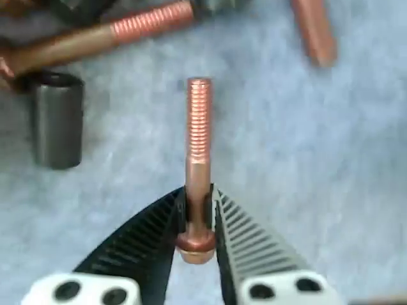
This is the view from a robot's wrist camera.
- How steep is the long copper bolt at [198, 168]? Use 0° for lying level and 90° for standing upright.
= 7°
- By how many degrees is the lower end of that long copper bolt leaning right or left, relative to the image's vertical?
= 2° left
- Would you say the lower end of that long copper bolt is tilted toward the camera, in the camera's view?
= no
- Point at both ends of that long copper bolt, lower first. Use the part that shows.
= [195, 263] and [200, 78]
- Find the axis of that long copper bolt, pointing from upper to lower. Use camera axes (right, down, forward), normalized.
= (-0.03, 0.93, 0.36)
